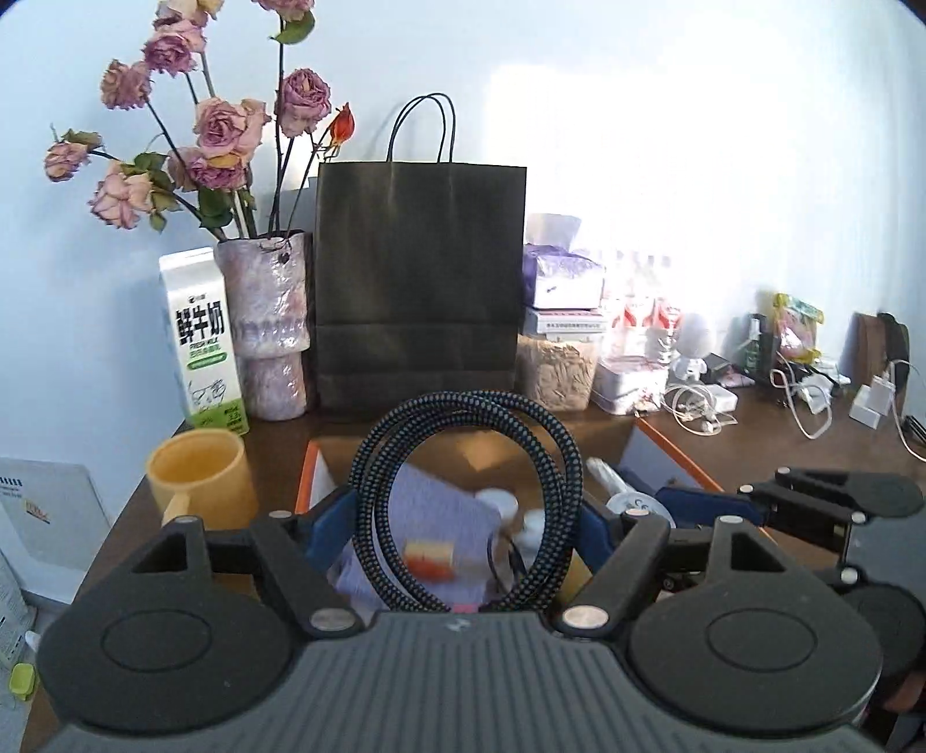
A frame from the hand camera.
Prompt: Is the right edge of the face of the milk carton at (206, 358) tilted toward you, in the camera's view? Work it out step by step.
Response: Normal (right, down, forward): [0.74, 0.26, -0.62]
Result: no

